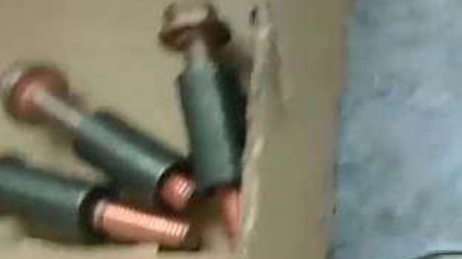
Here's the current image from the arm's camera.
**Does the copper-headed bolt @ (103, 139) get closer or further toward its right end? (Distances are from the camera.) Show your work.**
Ends: right (192, 199); left (5, 71)
Axis, left to right (right, down, forward): [0.67, 0.43, -0.61]
Result: Closer.

